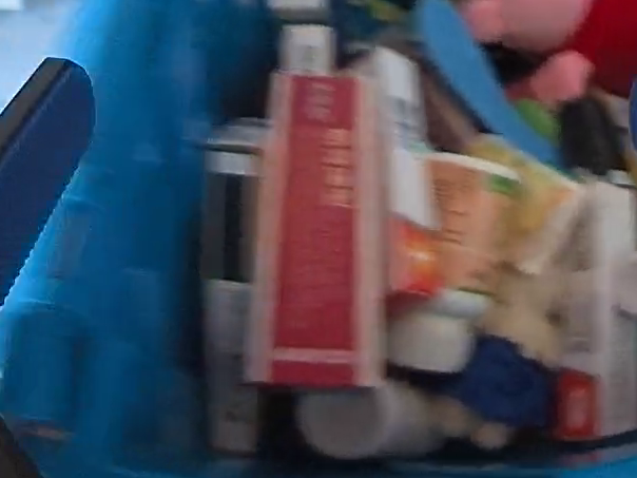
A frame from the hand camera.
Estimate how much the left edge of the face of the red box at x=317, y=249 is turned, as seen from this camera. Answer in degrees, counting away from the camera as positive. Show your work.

Normal (right, down, forward): [0.04, -0.37, -0.93]
Result: -3

